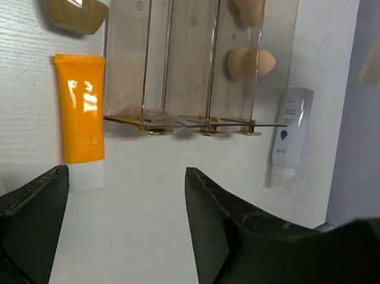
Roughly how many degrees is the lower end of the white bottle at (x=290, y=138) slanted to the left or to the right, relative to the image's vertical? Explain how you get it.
Ends: lower (x=279, y=186); upper (x=302, y=89)
Result: 14 degrees to the left
